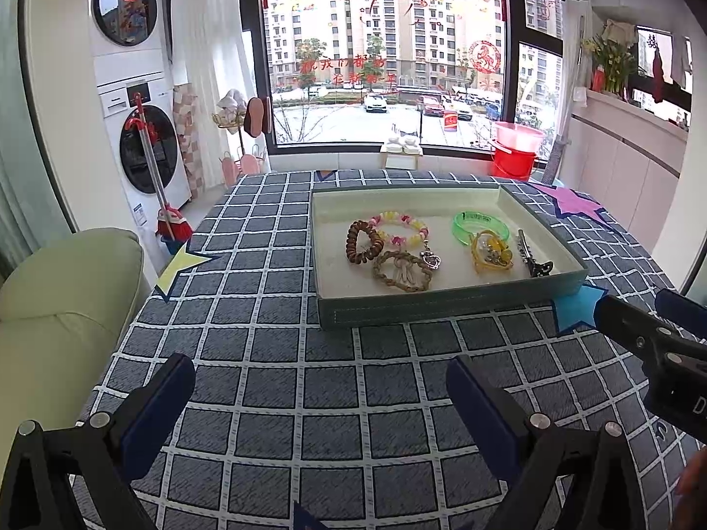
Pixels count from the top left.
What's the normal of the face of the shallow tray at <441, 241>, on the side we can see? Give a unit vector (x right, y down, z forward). x=0.00, y=-0.79, z=-0.62
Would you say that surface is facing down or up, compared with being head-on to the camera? Up
